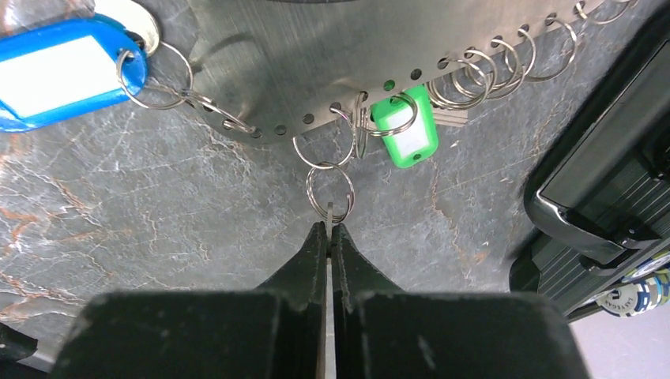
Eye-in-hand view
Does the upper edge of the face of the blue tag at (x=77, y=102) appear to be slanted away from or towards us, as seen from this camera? towards us
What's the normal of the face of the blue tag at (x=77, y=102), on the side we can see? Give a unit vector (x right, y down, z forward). x=0.27, y=0.65, z=-0.71
